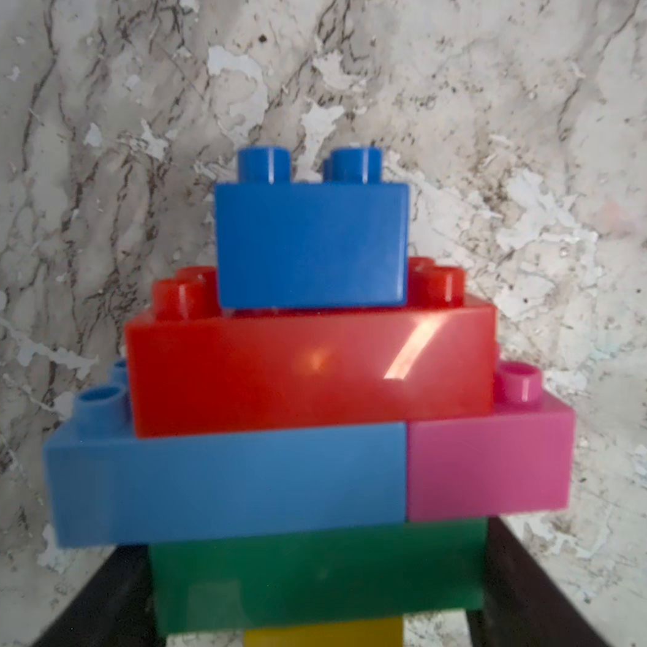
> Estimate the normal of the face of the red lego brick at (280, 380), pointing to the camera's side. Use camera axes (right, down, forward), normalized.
[0.08, 0.20, -0.98]
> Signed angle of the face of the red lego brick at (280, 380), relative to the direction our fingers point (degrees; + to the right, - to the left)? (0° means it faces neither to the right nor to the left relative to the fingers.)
3
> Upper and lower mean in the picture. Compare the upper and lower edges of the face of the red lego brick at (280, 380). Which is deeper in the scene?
the lower edge
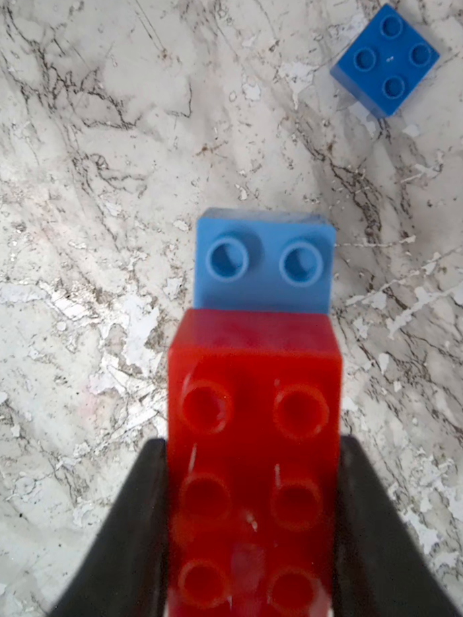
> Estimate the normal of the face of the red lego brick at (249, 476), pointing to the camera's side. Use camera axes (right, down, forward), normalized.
[-0.04, 0.23, -0.97]
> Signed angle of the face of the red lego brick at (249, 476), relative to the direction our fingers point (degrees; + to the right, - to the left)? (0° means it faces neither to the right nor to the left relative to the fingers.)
-1
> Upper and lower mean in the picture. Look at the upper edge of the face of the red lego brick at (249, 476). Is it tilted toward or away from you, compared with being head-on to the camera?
toward me
